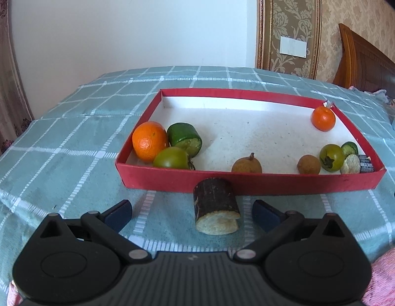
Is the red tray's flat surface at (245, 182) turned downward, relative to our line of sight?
Yes
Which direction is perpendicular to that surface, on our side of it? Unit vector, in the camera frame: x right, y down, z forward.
(-0.07, 0.72, -0.69)
